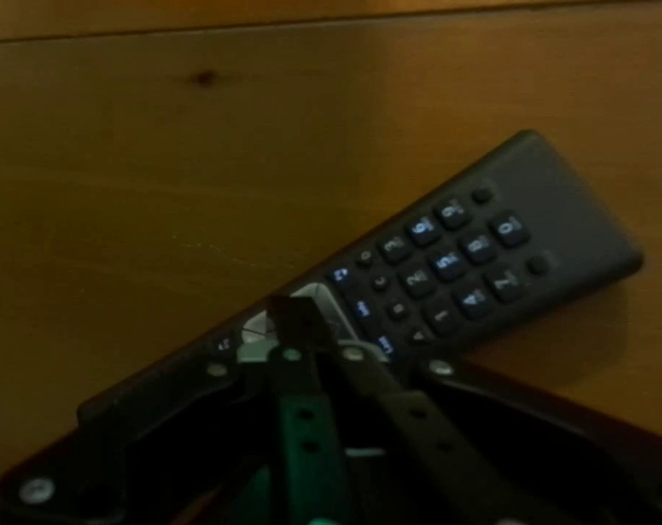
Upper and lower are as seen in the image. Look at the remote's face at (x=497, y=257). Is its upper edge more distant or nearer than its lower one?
More distant

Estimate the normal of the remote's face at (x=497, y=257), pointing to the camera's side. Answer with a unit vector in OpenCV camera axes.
[-0.17, -0.23, -0.96]

